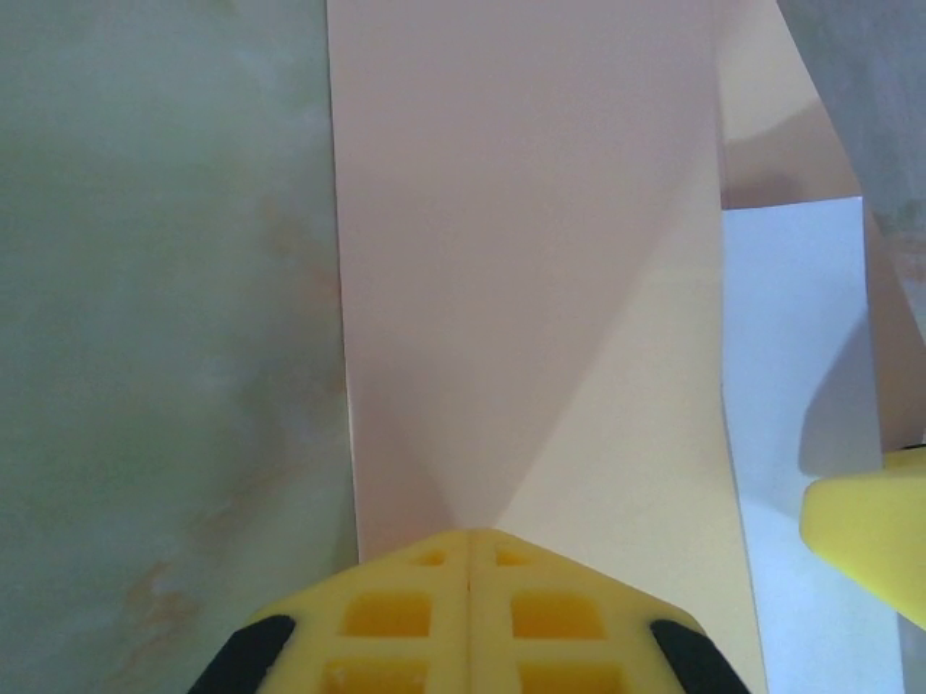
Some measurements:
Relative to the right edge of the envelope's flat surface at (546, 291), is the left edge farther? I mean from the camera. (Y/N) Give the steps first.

Normal (right, down, forward): x=0.55, y=-0.08, z=-0.83
Result: N

